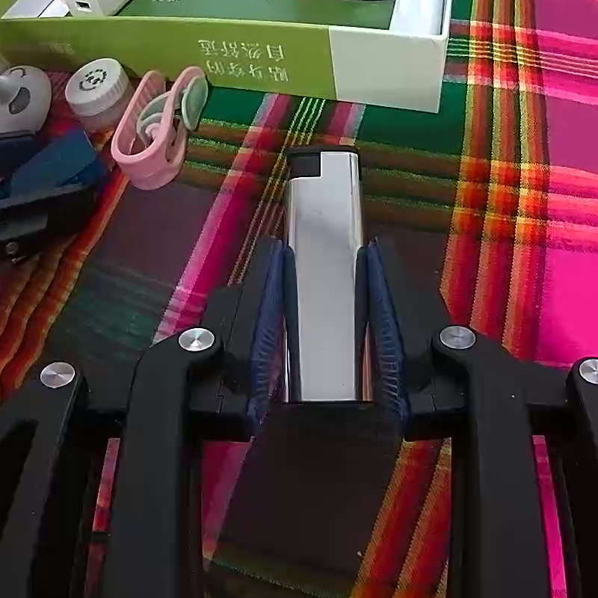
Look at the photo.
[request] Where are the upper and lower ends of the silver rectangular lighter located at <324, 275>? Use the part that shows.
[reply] <324, 147> and <323, 402>
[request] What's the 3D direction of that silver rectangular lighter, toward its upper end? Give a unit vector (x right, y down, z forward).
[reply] (0.03, -0.95, 0.32)
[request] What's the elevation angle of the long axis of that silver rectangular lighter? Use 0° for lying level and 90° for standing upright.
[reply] 0 degrees.
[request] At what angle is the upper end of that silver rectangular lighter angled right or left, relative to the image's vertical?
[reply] 0 degrees.
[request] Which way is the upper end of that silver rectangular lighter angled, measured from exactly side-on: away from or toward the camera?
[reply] Away from the camera.
